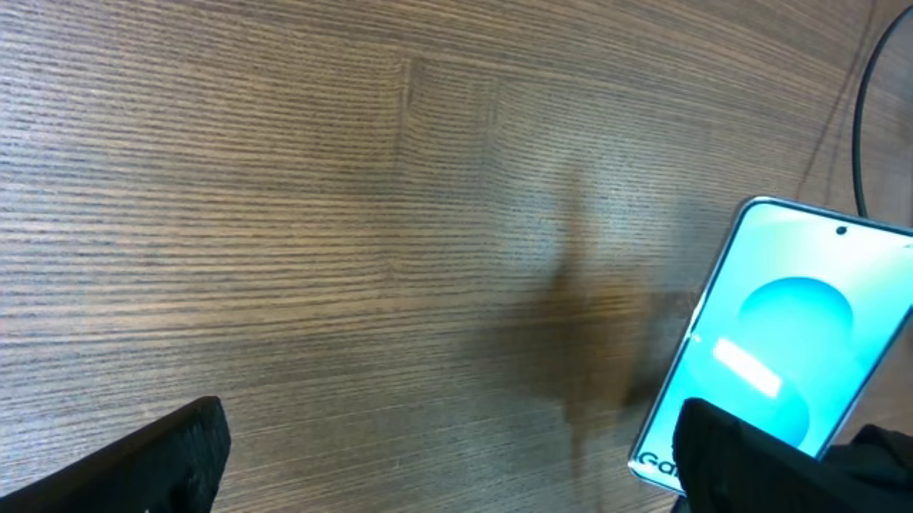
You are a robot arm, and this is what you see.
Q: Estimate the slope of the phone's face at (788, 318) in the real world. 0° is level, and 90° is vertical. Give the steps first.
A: Normal (right, down, forward): (-0.30, 0.32, -0.90)
Up: (0.45, 0.19, -0.87)
Result: 45 deg
